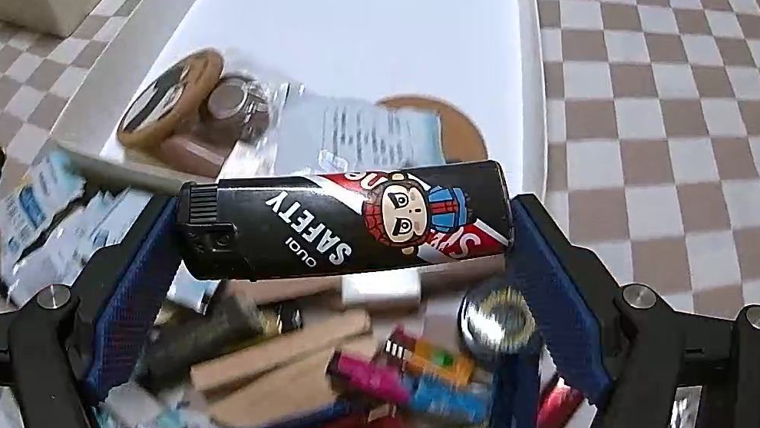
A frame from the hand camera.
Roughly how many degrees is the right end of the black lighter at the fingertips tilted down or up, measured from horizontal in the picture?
4 degrees up

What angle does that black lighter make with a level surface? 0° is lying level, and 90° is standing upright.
7 degrees

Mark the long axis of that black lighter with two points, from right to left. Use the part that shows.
[510, 206] and [177, 231]

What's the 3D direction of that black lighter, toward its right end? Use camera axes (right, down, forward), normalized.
(0.99, -0.08, 0.09)

